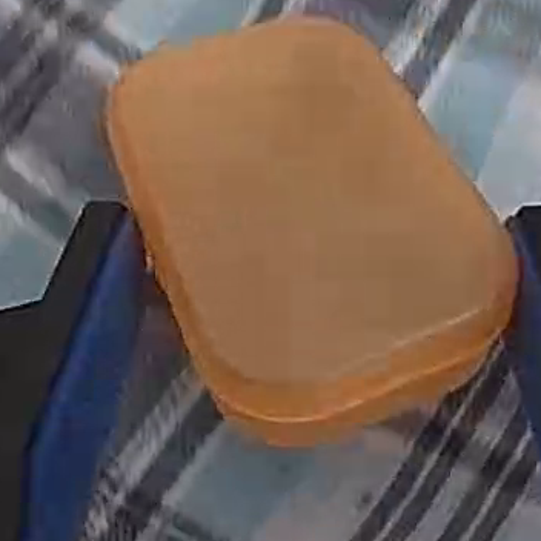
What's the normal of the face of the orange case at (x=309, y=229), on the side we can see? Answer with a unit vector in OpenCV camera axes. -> [-0.14, -0.46, -0.88]
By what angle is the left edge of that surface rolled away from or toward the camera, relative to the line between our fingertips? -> 6 degrees away
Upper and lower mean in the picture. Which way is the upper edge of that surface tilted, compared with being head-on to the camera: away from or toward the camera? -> Away
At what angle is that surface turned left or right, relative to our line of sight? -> 7 degrees left
